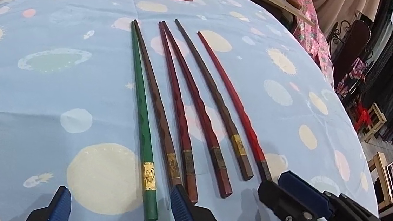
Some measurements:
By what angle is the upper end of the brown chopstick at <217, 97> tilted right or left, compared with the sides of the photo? 25° left
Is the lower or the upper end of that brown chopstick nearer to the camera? The lower end
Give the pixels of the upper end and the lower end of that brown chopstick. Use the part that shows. <175, 19> and <249, 179>
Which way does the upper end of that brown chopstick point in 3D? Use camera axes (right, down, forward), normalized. x=-0.28, y=-0.77, z=0.57
